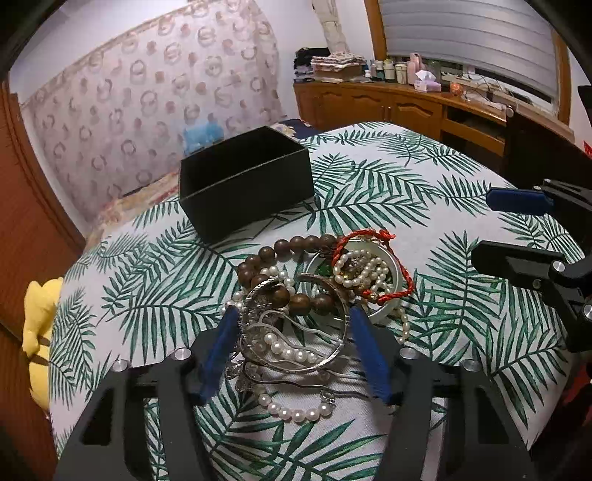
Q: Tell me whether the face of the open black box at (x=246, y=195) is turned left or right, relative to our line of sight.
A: right
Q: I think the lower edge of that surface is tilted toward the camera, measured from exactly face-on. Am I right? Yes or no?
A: no
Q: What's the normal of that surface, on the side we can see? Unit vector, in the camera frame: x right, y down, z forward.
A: [0.43, 0.60, -0.68]
